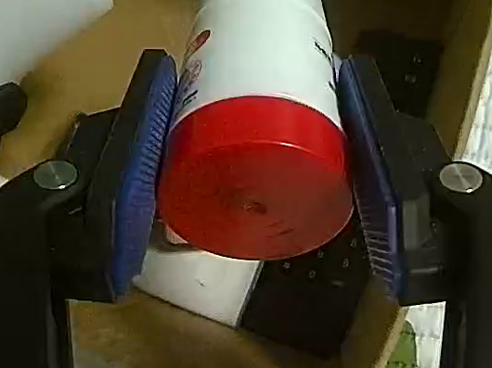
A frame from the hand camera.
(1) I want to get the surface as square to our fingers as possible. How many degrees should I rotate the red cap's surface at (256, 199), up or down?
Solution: turn it 7° up
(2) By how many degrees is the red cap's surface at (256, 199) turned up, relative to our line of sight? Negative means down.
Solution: -50
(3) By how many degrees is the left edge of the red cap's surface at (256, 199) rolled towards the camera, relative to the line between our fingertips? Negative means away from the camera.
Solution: -1
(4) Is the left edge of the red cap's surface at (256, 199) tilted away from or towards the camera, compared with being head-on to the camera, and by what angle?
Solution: 2° away from the camera
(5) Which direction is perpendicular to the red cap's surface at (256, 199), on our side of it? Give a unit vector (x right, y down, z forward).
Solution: [-0.03, 0.74, -0.67]
